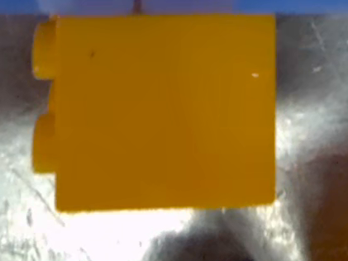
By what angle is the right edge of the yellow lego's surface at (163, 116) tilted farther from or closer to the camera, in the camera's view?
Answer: Farther by 2 deg.
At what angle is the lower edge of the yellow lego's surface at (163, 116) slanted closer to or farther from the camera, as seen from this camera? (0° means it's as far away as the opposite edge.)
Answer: Farther by 24 deg.
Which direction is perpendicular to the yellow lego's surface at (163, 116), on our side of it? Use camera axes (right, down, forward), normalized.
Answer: (0.05, 0.42, -0.91)
